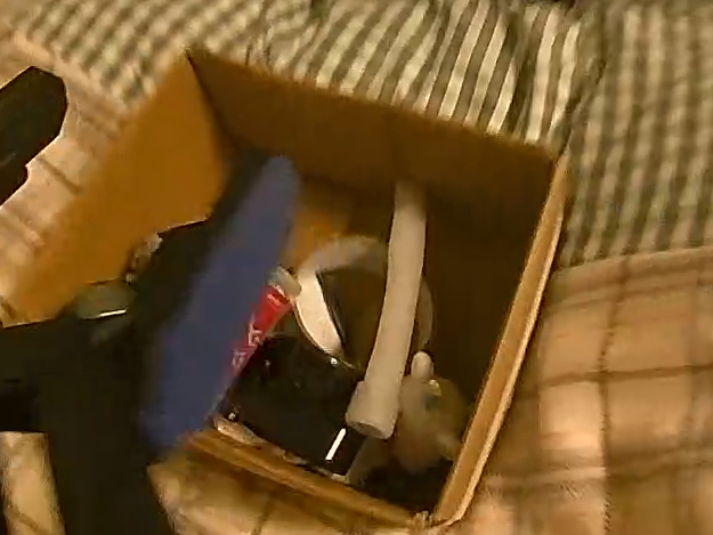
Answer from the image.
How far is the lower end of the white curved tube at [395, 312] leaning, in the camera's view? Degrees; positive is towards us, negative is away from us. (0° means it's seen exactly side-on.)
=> 35
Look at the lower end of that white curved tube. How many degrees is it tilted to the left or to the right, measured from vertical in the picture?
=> 10 deg to the left
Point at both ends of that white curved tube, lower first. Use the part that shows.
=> [374, 437] and [418, 184]
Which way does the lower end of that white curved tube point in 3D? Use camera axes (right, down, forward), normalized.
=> [-0.20, 0.78, -0.60]
